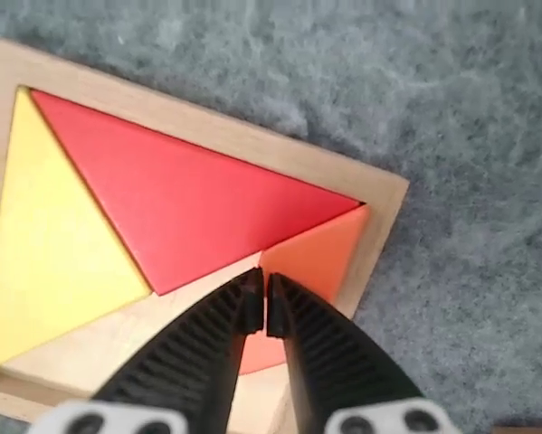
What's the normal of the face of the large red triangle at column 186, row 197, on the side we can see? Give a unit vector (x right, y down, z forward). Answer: (-0.06, 0.26, -0.96)
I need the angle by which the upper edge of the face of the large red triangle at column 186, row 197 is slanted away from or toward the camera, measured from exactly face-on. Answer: Toward the camera by 13°
